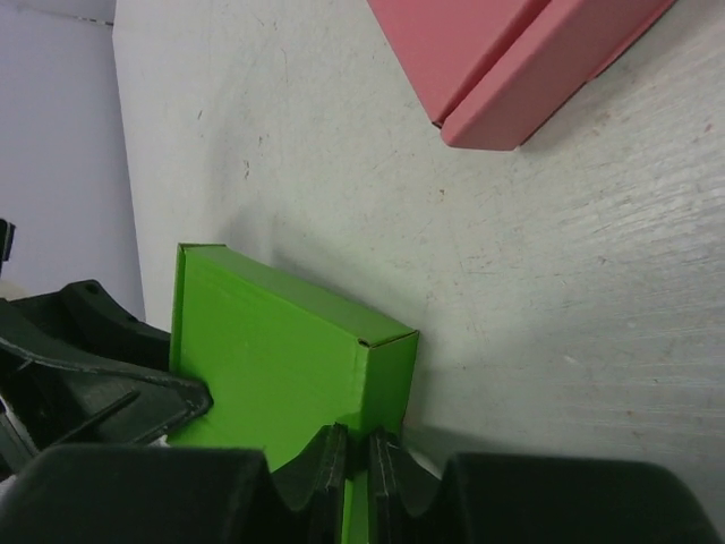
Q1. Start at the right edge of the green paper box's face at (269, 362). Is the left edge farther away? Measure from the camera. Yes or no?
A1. yes

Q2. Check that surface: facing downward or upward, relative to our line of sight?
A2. downward

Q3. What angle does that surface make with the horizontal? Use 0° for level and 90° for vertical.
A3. 11 degrees

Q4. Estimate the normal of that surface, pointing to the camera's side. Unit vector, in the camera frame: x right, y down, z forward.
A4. (-0.70, 0.10, -0.71)

